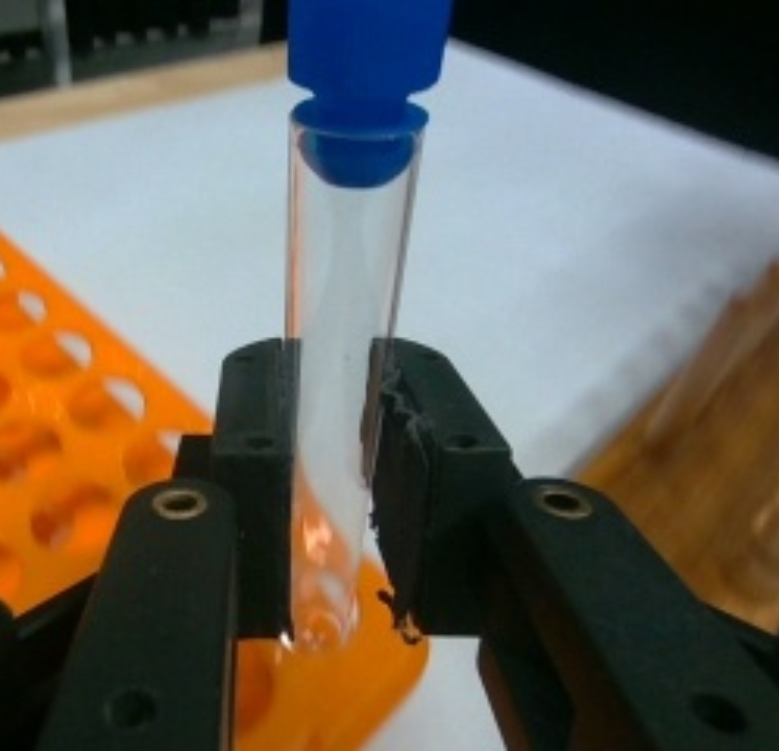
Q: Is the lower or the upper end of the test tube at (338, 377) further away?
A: Lower.
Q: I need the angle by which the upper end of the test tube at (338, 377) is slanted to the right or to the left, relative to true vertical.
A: 7° left.
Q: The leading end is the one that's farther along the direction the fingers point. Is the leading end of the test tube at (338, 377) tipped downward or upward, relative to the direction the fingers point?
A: Down.
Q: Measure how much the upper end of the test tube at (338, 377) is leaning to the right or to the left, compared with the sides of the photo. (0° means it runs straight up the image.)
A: 4° right.
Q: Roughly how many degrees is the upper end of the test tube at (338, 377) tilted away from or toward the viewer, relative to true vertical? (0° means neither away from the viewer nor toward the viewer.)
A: 8° away.
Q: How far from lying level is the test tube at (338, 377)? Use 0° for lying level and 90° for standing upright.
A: 79°.
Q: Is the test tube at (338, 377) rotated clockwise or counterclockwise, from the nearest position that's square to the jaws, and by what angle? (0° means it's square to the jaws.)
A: 0°.
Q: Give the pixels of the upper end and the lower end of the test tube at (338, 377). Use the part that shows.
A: (358, 102) and (318, 650)
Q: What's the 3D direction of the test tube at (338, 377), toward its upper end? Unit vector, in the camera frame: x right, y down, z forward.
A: x=0.10, y=-0.84, z=-0.54
